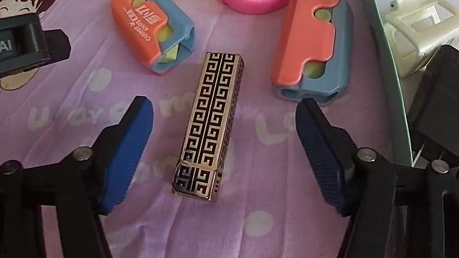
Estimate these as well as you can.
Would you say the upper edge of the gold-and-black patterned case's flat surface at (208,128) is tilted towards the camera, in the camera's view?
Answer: nope
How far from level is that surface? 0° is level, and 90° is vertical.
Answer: 1°
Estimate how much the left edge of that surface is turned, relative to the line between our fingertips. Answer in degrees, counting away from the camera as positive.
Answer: 10
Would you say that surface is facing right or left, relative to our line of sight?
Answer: left
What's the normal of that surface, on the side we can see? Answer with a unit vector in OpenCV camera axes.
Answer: [-0.15, -0.27, -0.95]
